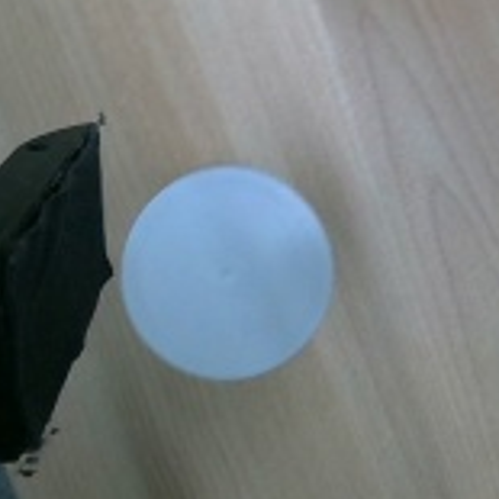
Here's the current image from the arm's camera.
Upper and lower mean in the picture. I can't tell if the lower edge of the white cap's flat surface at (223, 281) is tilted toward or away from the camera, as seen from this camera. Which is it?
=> Away
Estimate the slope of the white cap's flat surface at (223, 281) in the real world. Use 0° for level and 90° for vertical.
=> 3°
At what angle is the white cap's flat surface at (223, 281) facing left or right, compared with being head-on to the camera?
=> 3° left
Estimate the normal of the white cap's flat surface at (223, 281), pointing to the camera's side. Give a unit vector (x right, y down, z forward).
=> x=-0.02, y=0.10, z=-0.99
